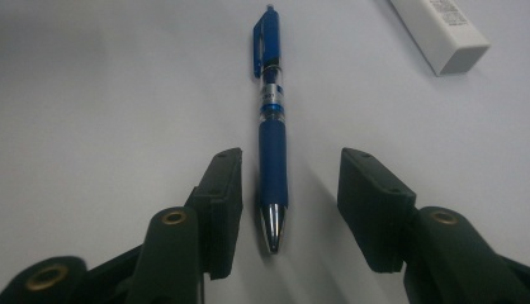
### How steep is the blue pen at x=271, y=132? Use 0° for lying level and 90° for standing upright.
0°

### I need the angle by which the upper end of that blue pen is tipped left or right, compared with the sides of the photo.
left by 3°

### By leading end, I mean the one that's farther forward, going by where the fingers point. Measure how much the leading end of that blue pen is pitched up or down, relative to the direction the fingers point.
up by 39°

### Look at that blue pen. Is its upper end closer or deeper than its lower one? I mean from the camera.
deeper

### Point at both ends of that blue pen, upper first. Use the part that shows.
x=265, y=5 and x=277, y=252

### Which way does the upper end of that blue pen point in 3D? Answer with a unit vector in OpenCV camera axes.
(-0.03, -0.84, 0.55)

